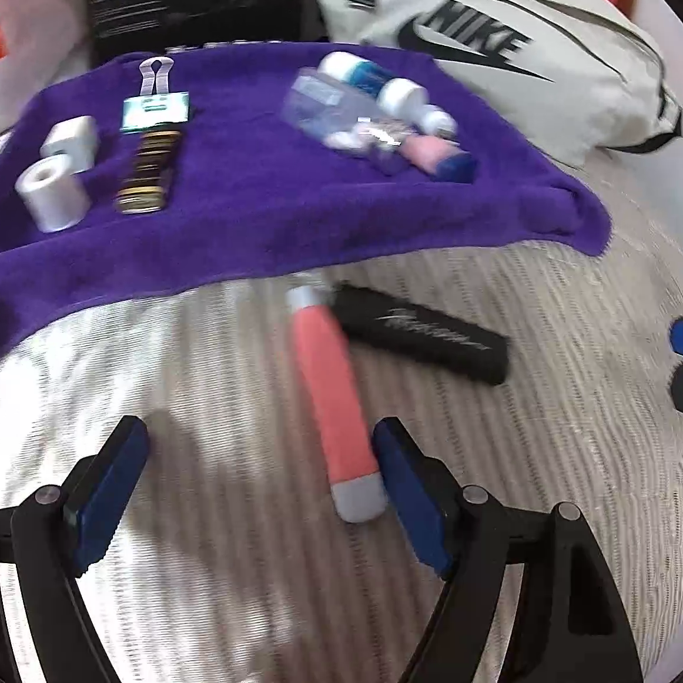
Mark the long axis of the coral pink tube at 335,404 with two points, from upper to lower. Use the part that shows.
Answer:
302,286 and 363,522
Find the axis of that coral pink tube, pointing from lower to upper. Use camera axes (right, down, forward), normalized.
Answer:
(-0.27, -0.86, 0.44)
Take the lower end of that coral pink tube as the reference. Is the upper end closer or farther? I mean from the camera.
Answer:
Farther
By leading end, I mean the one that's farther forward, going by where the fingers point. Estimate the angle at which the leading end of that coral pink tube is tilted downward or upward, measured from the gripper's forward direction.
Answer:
43° up
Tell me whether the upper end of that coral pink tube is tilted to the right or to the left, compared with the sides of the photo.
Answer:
Left
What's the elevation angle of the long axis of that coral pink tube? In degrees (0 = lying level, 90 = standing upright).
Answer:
2°
